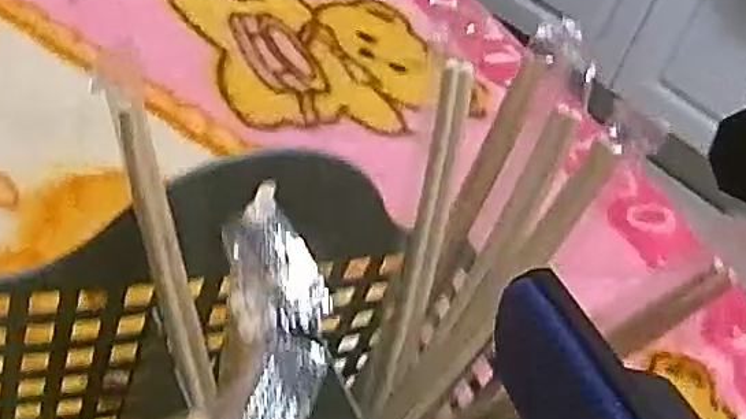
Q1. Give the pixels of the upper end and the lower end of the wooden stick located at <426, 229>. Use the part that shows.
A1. <461, 58> and <383, 397>

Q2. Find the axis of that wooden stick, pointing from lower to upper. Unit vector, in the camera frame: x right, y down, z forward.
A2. [0.18, -0.93, -0.31]

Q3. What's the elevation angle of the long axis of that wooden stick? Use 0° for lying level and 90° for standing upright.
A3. 65°

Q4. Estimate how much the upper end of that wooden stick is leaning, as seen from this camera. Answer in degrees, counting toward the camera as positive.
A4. 20

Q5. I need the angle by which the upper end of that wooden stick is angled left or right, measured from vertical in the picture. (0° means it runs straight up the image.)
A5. Right by 13°

